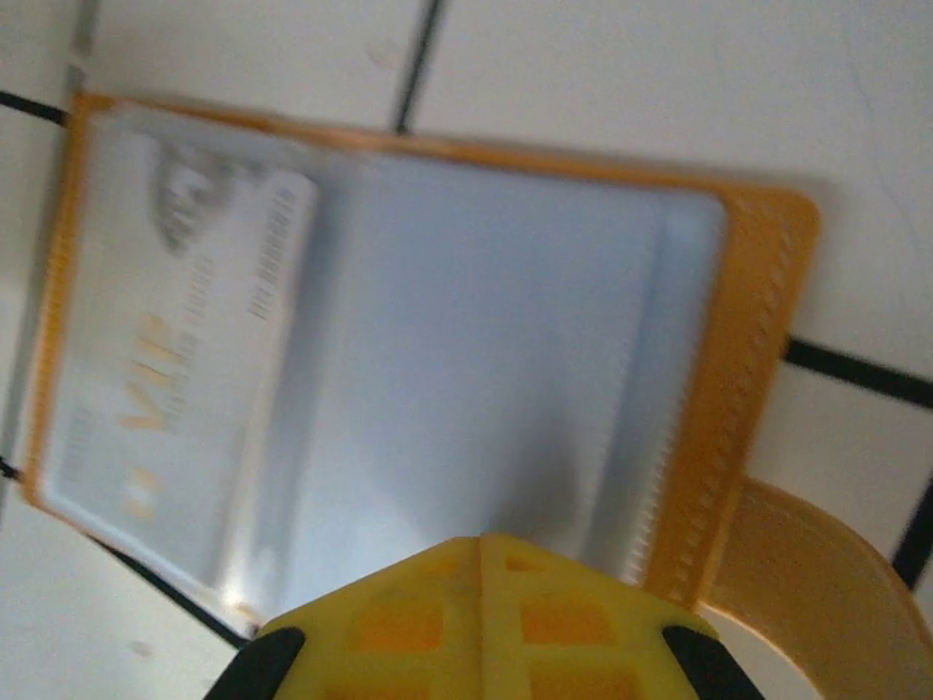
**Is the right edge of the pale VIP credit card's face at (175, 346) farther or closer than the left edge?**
closer

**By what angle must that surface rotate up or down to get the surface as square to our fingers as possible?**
turn it down by 26°

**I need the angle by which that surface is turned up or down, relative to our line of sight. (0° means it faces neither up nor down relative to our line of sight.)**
down by 1°

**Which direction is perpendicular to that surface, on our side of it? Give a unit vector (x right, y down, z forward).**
x=-0.42, y=0.01, z=-0.91

